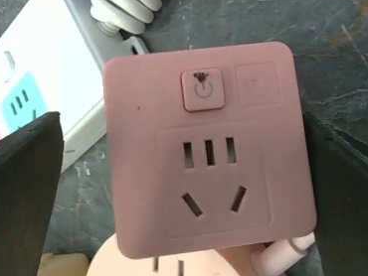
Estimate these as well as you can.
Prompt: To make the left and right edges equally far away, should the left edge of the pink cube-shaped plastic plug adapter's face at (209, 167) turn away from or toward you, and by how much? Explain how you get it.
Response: Normal (right, down, forward): x=0.07, y=0.05, z=-1.00
Result: Turn it away from me by 7°

